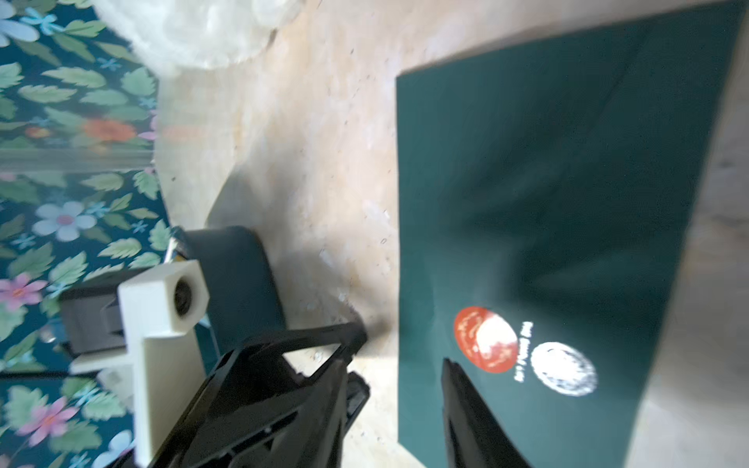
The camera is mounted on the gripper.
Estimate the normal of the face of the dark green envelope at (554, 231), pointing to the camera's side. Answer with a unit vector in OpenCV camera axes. x=-0.71, y=0.20, z=-0.68
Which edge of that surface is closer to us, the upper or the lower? upper
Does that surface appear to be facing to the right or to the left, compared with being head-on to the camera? left
